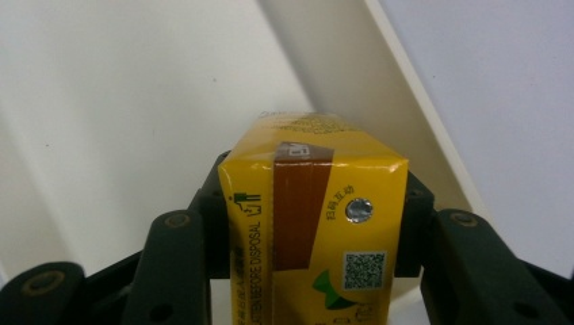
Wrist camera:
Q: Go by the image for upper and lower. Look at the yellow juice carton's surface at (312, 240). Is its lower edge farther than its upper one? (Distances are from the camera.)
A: Yes.
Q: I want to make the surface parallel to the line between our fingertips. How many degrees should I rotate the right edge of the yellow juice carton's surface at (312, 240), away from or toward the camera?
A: Turn it 1° away from the camera.
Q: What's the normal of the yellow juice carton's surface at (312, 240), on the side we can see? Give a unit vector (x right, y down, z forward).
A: x=-0.01, y=0.24, z=-0.97
